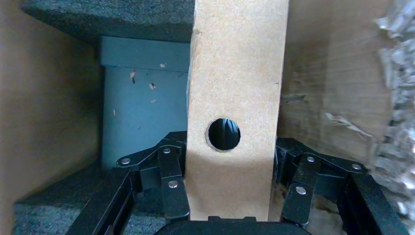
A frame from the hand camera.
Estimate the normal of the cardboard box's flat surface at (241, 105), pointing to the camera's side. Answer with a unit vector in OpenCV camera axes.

[-0.06, 0.10, -0.99]

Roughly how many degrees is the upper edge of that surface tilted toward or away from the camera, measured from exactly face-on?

toward by 2°

